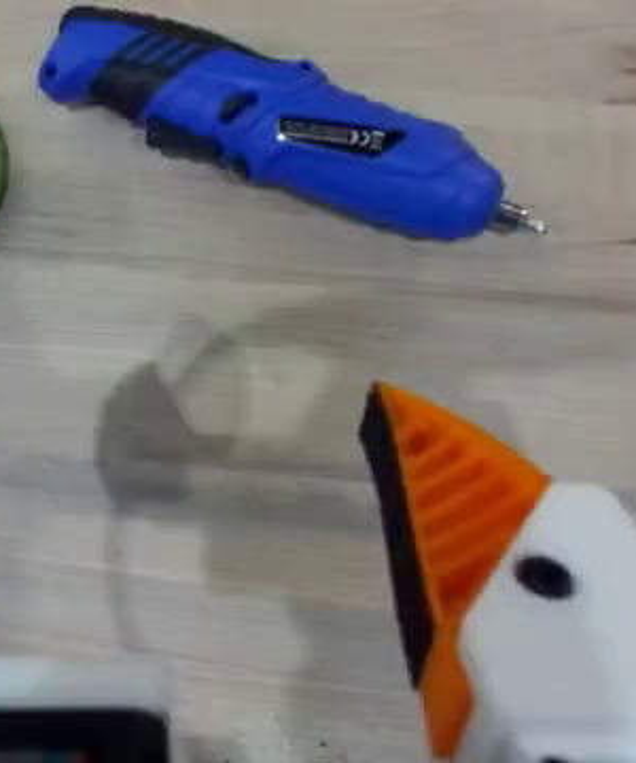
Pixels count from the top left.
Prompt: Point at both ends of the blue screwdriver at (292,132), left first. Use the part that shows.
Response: (49,34) and (543,234)

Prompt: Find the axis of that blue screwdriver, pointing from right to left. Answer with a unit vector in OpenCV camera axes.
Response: [-0.91, -0.42, -0.04]

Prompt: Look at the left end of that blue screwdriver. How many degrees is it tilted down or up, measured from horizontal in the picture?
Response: 22 deg up.

